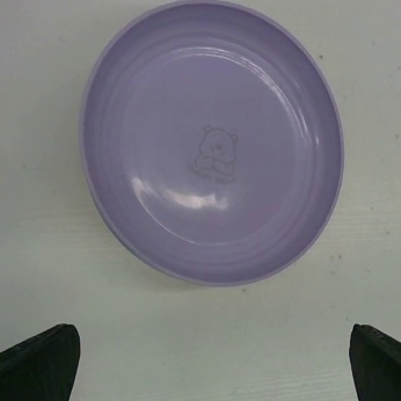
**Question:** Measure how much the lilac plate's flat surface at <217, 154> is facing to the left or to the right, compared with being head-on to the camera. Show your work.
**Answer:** Normal (right, down, forward): x=0.24, y=-0.05, z=-0.97
Result: To the right by 16°.

